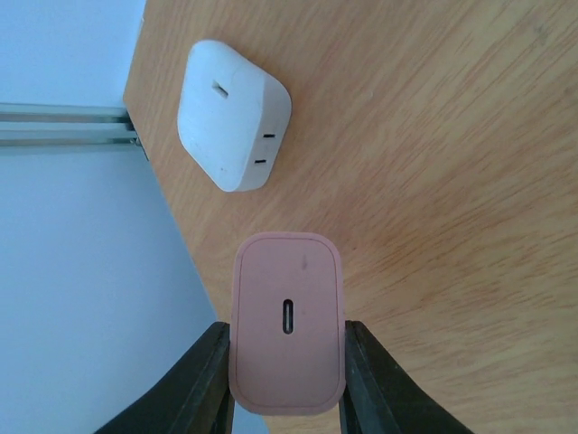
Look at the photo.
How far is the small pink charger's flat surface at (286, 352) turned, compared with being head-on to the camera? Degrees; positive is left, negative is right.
-1
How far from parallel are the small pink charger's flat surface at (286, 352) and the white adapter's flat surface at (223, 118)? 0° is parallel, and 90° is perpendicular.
55 degrees
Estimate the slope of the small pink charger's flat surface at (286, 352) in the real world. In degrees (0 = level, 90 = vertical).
57 degrees
